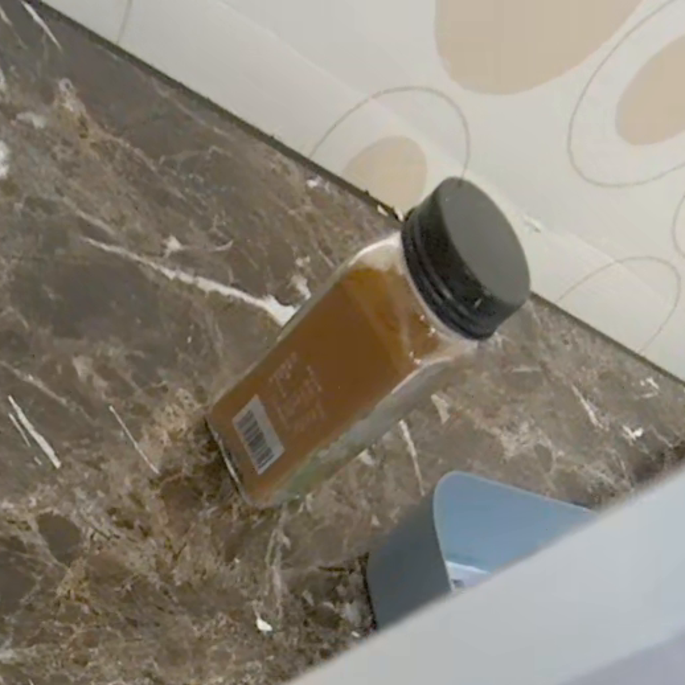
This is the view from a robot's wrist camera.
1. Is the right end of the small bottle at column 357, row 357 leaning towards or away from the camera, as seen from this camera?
towards
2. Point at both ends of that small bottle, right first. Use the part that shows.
column 507, row 218 and column 230, row 475
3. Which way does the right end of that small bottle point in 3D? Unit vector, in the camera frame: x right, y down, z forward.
[0.69, -0.58, -0.43]
